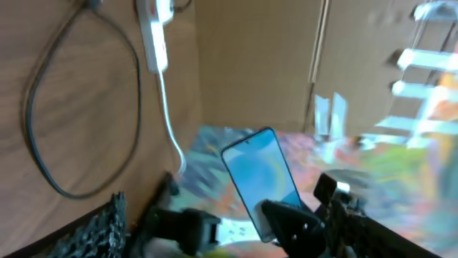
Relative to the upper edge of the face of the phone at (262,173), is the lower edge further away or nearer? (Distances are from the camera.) Further away
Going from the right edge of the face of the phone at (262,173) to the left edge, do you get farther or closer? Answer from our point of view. Closer
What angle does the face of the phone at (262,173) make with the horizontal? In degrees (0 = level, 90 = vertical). 69°
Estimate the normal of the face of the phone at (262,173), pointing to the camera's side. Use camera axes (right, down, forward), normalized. x=0.21, y=0.22, z=-0.95
